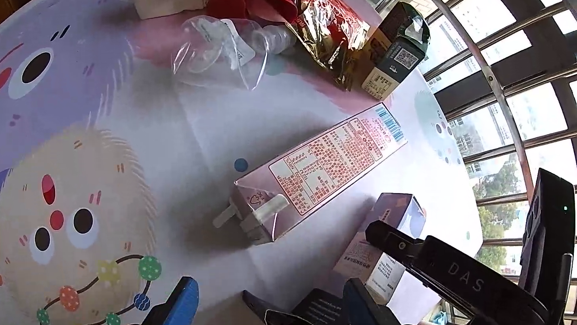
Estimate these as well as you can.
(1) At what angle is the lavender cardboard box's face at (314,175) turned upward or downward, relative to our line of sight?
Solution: 18° up
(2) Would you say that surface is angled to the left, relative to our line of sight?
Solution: no
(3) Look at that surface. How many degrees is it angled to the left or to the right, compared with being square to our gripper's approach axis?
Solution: 14° right
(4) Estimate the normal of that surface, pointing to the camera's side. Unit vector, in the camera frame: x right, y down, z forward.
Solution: [0.31, -0.34, -0.89]
